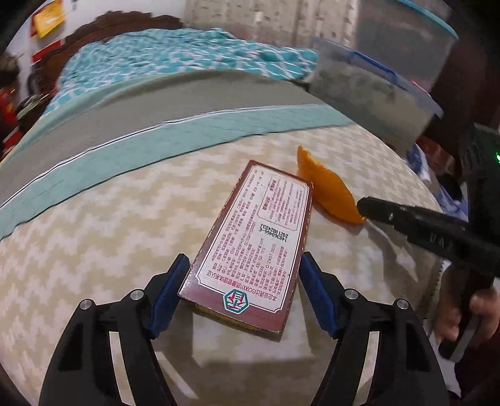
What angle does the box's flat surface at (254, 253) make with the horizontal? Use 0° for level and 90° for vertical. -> 2°.
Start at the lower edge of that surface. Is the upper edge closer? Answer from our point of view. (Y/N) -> N
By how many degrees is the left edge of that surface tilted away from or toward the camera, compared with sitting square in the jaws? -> Toward the camera by 8°.
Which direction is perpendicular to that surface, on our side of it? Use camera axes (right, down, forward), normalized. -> x=0.17, y=-0.59, z=-0.79
